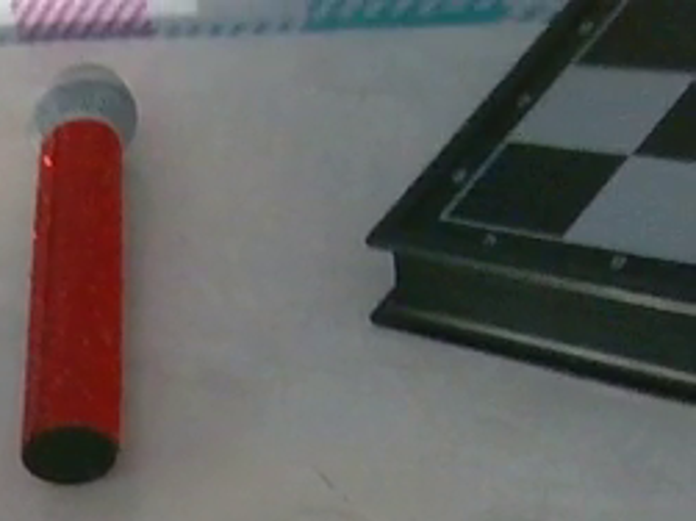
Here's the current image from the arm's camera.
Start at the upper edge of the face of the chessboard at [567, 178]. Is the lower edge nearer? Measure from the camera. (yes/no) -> yes
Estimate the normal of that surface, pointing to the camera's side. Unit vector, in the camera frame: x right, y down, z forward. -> x=-0.10, y=-0.73, z=-0.67
